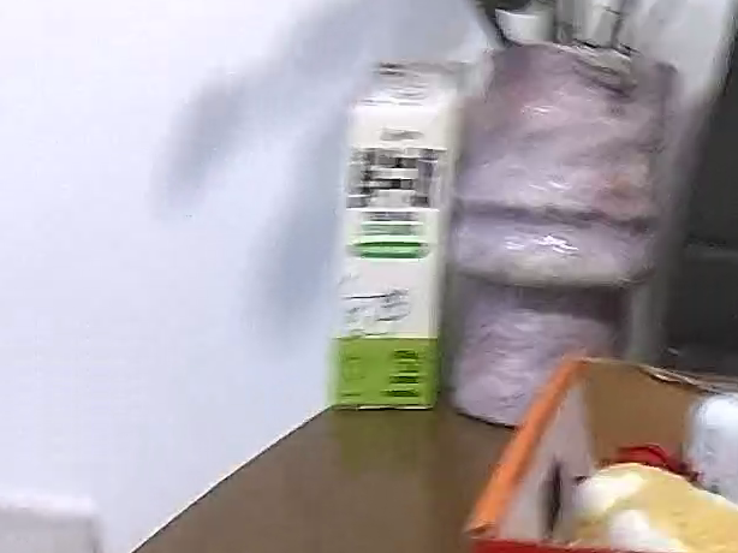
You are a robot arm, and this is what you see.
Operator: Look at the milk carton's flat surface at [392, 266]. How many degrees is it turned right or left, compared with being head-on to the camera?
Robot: 13° left
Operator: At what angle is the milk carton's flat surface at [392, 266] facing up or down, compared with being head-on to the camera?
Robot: 6° down
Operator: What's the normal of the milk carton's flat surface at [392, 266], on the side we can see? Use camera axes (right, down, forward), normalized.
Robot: [-0.25, 0.11, -0.96]
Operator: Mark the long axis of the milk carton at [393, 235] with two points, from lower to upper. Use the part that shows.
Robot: [387, 408] and [413, 64]
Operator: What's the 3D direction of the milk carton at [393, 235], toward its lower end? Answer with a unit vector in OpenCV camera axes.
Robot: [0.00, 0.99, 0.11]
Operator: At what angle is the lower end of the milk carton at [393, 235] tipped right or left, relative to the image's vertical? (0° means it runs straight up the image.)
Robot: 4° left
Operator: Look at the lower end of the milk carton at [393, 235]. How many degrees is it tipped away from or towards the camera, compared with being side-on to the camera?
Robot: 4° away
